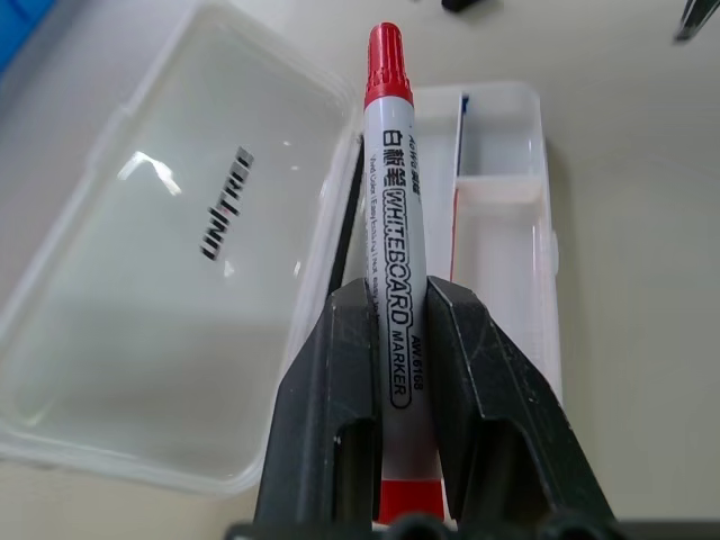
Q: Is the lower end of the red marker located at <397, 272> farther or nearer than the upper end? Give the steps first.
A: Ends: lower <414, 522>; upper <379, 23>
Axis, upper to lower (right, down, forward): x=0.03, y=0.91, z=-0.42
Result: Nearer
